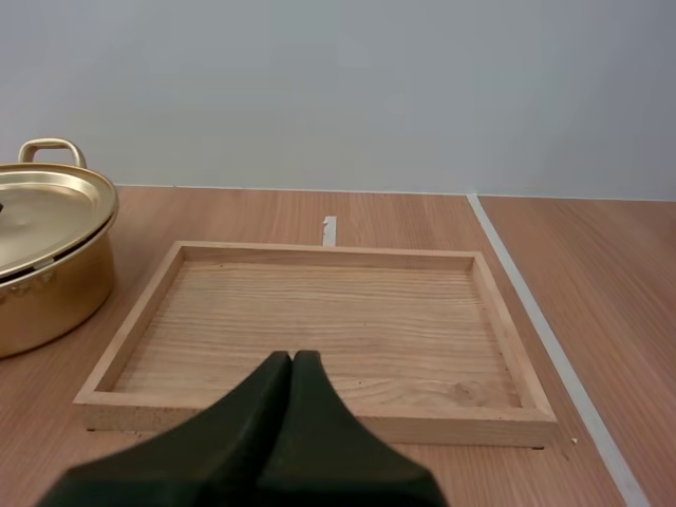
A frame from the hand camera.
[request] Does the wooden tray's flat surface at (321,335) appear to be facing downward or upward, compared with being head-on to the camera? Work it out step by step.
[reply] Normal (right, down, forward): (0.02, -0.81, -0.58)
Result: Up.
